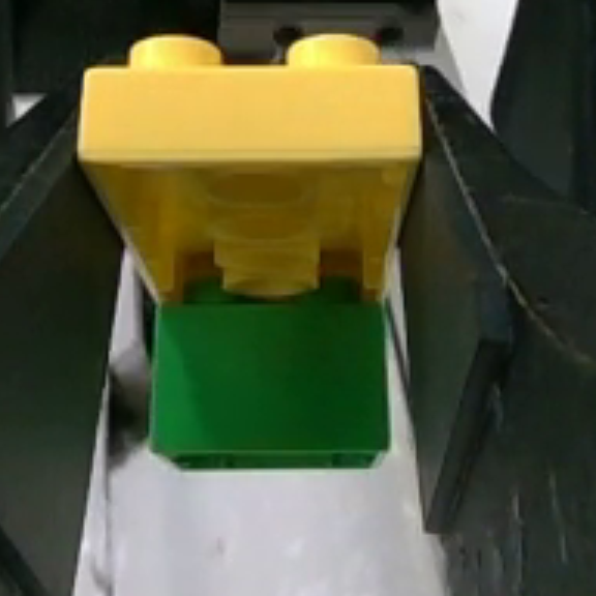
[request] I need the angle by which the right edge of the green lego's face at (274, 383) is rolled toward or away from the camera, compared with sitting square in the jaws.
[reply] Away from the camera by 1°
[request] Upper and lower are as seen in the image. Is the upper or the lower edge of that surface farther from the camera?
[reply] The upper edge
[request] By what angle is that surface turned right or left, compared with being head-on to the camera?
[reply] Left by 1°
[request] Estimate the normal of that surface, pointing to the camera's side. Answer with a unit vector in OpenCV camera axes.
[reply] (0.00, -0.23, -0.97)
